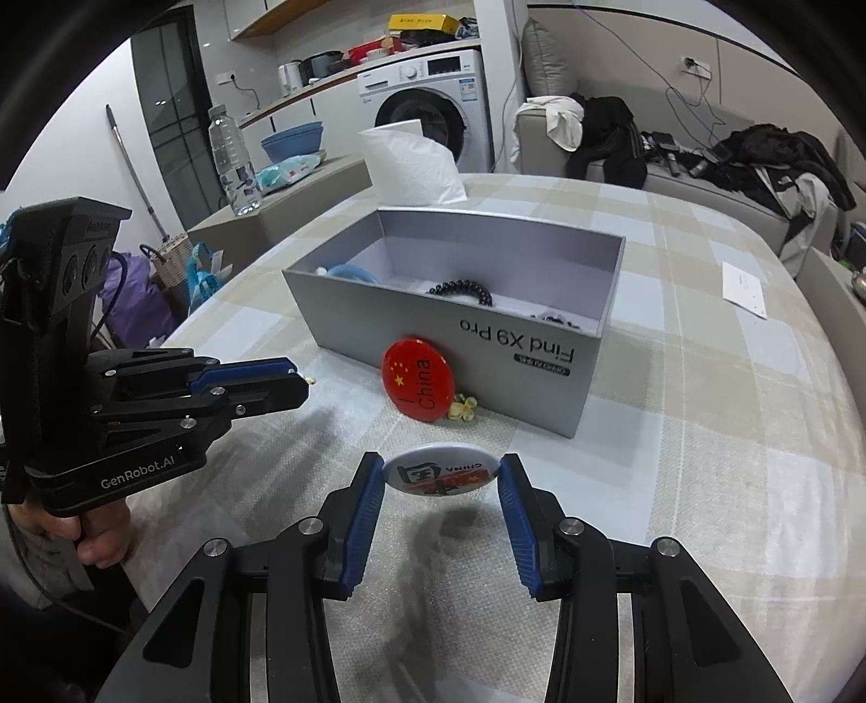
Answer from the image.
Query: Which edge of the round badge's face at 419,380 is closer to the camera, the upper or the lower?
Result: Upper
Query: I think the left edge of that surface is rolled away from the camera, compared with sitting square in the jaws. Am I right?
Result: Yes
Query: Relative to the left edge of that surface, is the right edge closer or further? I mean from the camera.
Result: Closer
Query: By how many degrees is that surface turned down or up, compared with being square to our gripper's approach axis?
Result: 6° down
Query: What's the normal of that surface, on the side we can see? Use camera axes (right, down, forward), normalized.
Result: [-0.53, 0.25, -0.81]
